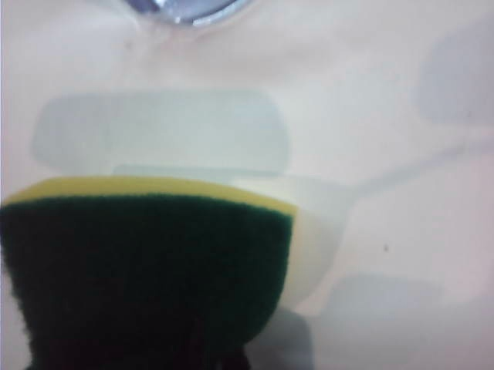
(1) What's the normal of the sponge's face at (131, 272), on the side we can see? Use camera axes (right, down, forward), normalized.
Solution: (-0.30, -0.04, -0.95)
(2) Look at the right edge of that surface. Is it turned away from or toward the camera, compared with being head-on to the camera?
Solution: Toward.
